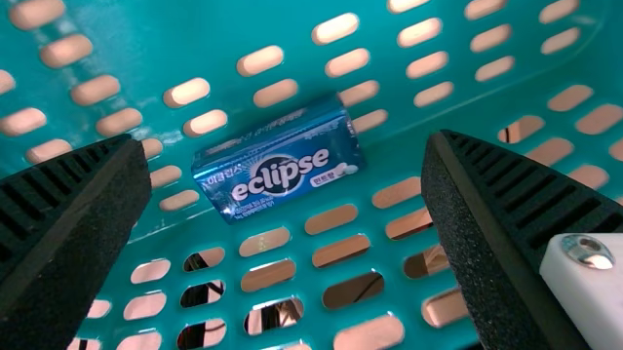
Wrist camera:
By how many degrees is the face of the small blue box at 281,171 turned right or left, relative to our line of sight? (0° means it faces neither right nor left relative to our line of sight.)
Right by 4°.

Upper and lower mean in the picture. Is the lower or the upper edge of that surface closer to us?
Upper.

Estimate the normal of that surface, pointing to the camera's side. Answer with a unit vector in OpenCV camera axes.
x=0.13, y=0.56, z=-0.82

